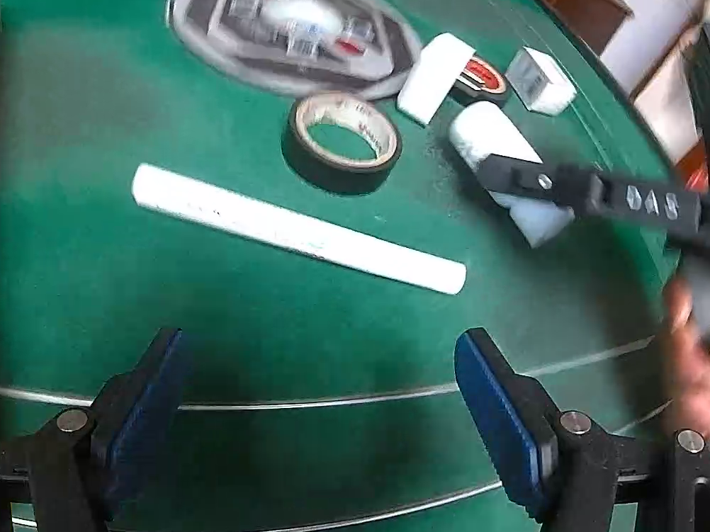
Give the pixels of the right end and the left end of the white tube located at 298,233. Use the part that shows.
464,283 and 132,180

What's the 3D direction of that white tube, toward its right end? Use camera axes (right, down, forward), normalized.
(0.94, 0.28, 0.21)

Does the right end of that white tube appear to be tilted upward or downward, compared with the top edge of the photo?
down

